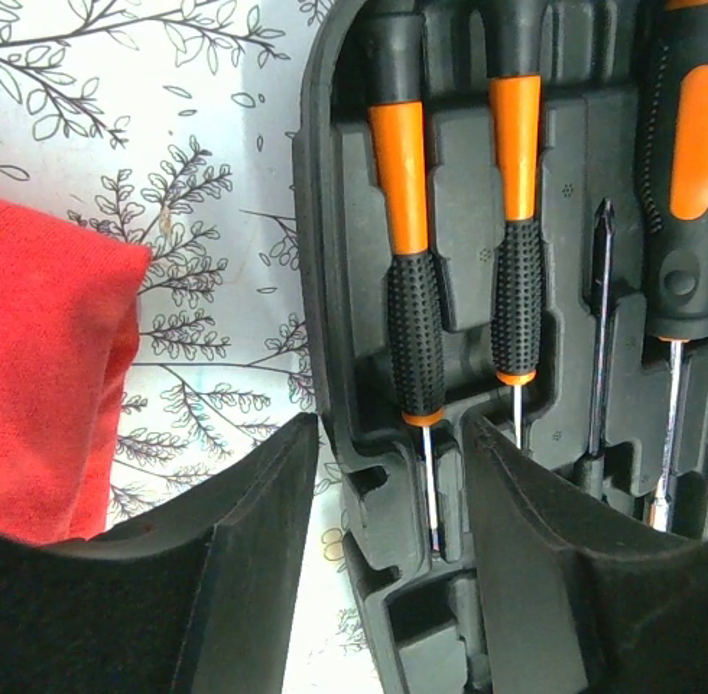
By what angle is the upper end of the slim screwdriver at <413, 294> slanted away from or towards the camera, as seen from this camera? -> 23 degrees towards.
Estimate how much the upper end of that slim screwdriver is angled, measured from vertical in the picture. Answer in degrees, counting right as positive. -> -5
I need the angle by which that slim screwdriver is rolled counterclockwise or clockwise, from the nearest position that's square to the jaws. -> 6 degrees counterclockwise.
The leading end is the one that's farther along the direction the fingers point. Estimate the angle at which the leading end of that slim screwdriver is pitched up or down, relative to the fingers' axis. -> 64 degrees up.
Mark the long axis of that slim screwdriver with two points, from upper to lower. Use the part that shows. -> <388, 13> and <436, 551>
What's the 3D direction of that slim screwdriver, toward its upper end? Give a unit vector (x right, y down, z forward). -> [-0.13, -0.91, -0.39]
